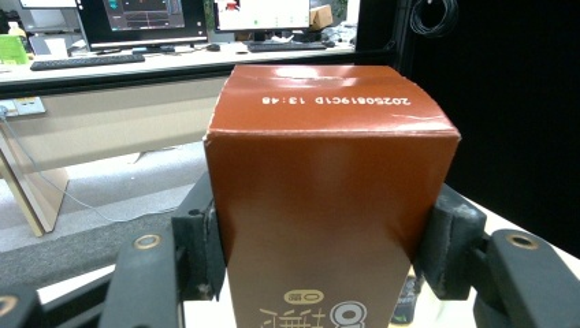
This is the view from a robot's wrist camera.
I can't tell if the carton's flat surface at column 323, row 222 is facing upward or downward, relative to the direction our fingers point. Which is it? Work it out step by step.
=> Normal (right, down, forward): [0.06, 0.53, -0.84]
Fingers: [0.00, -0.30, 0.95]
Result: down
